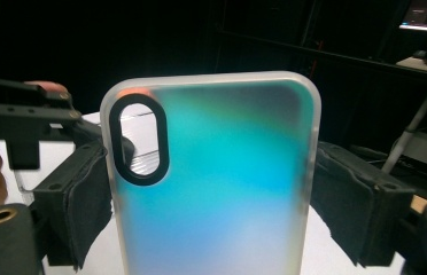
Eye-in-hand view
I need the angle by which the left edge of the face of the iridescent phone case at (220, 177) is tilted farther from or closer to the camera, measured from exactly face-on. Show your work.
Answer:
Normal (right, down, forward): x=0.09, y=0.30, z=-0.95
Result: closer to the camera by 7 deg
